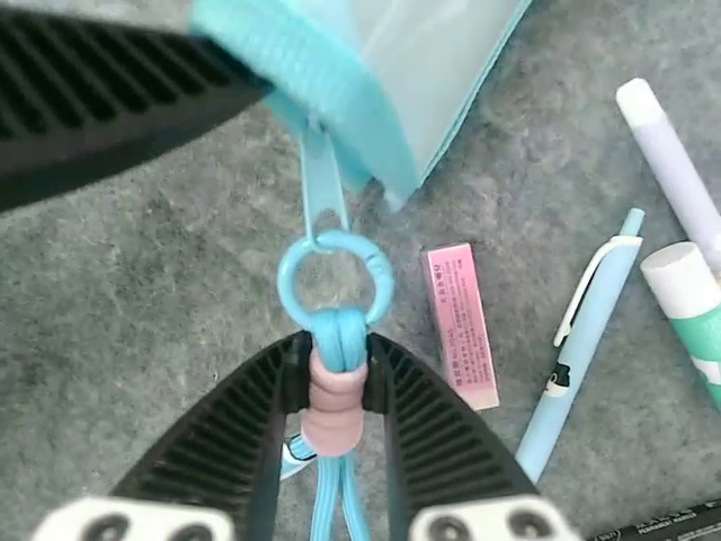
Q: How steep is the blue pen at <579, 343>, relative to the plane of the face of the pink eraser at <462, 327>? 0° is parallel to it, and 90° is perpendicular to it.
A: 0°
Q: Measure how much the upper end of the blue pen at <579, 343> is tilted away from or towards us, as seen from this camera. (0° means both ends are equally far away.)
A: 1° away
